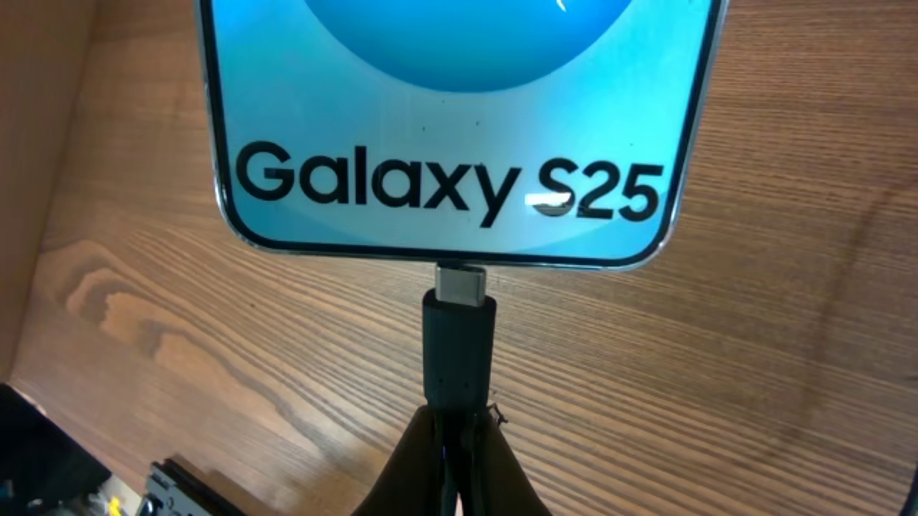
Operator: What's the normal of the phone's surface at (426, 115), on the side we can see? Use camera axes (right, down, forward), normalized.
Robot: x=0.02, y=0.30, z=-0.95
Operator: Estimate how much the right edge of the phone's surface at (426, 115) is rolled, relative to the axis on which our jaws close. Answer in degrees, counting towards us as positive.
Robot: -1
